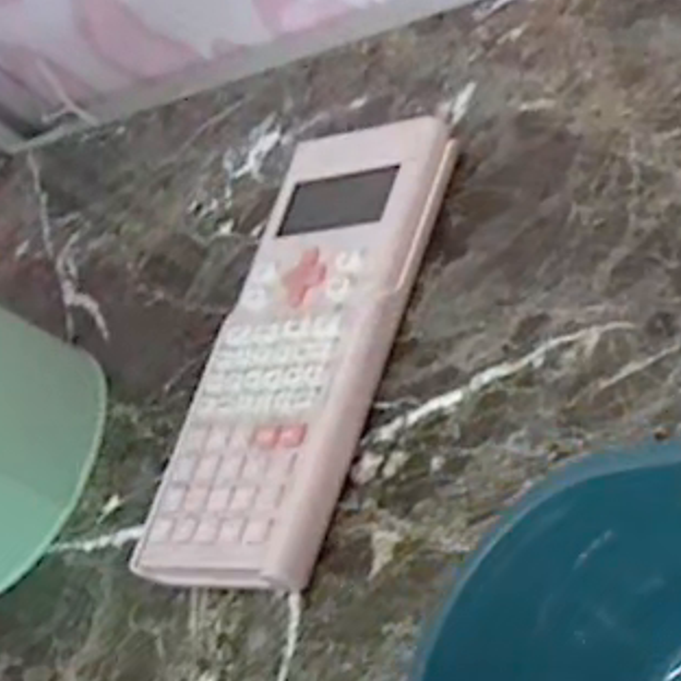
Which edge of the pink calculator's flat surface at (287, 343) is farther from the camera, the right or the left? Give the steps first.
Normal (right, down, forward): (-0.71, -0.49, -0.51)
Result: Left
